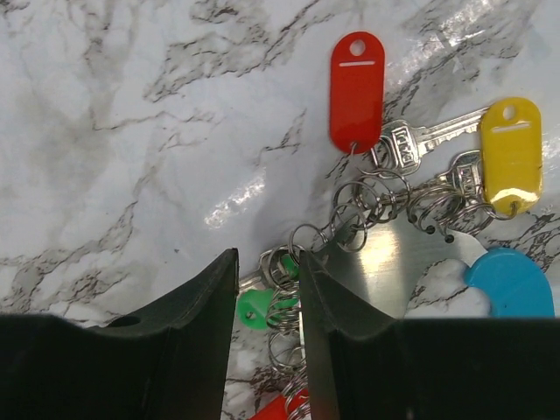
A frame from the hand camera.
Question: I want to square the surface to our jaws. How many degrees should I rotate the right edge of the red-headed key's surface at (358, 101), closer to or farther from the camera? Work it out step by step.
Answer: Normal (right, down, forward): (-0.18, 0.24, -0.96)
Line between the fingertips: (1.00, 0.00, -0.01)
Result: turn it 10° farther from the camera

